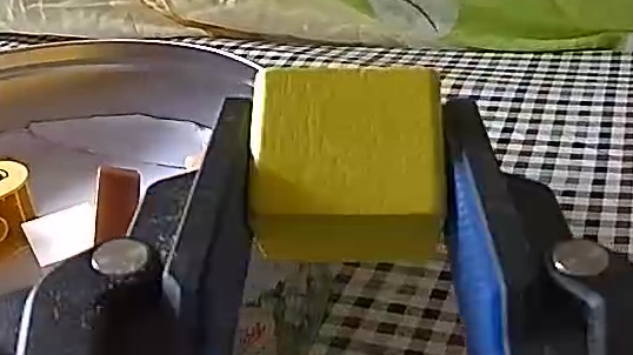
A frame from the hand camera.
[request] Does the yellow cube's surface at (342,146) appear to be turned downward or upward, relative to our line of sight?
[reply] Upward
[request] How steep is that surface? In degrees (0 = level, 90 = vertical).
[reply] 39 degrees
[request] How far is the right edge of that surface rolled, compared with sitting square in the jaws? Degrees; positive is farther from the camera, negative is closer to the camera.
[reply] -1
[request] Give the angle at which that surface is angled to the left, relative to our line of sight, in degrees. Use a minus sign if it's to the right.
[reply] 1
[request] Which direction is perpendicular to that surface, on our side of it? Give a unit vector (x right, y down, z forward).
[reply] [-0.05, -0.33, -0.94]
